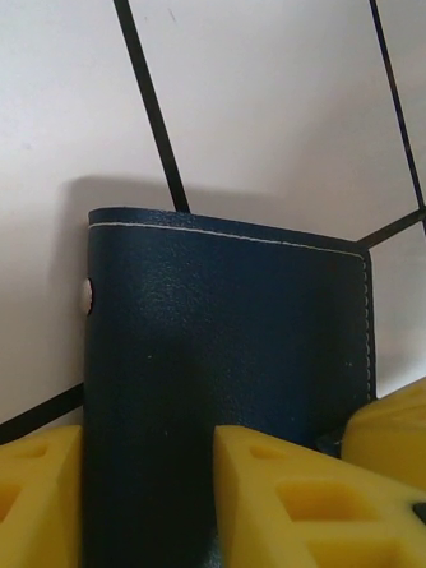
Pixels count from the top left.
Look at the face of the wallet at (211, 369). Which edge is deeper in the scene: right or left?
the right edge
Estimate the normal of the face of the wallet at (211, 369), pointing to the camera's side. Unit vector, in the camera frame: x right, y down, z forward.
x=0.62, y=-0.03, z=-0.79
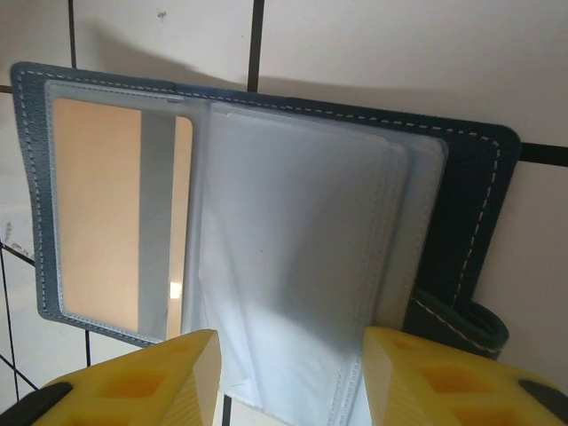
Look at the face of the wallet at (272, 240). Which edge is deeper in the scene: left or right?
the left edge
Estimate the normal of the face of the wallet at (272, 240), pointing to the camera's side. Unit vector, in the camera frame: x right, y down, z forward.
x=-0.43, y=0.20, z=-0.88
